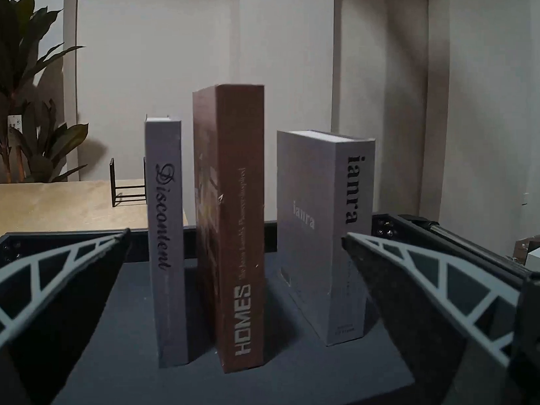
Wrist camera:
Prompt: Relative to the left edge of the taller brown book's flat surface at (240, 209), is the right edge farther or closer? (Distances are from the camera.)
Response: Farther.

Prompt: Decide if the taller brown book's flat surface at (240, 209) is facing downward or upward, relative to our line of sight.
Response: Down.

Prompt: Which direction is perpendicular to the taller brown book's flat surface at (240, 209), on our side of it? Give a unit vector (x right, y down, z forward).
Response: [0.32, 0.28, -0.90]

